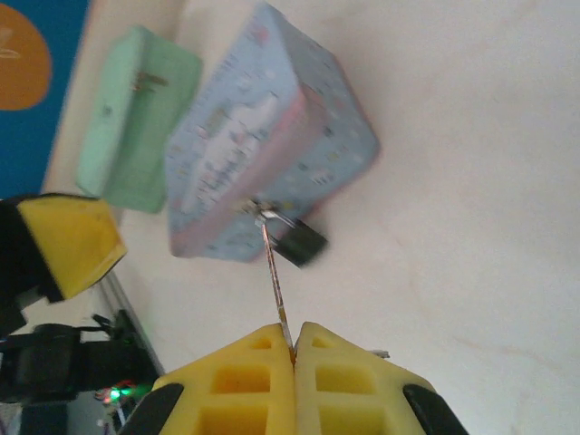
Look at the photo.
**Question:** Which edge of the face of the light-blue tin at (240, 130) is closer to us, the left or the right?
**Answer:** Right.

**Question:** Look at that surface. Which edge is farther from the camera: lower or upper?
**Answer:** Upper.

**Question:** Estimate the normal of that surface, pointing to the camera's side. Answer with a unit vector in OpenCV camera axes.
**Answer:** [-0.73, -0.17, -0.66]

